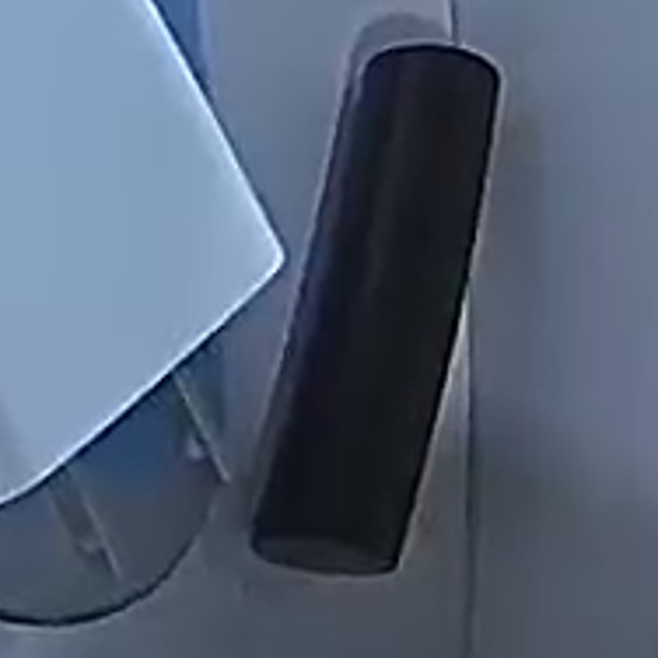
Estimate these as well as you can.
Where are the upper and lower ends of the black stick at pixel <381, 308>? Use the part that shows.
<437, 40> and <306, 572>
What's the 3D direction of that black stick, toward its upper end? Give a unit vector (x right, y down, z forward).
(0.21, -0.92, 0.33)
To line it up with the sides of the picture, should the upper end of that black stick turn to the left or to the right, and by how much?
Turn it left by 14 degrees.
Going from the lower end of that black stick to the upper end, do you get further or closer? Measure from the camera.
Further.
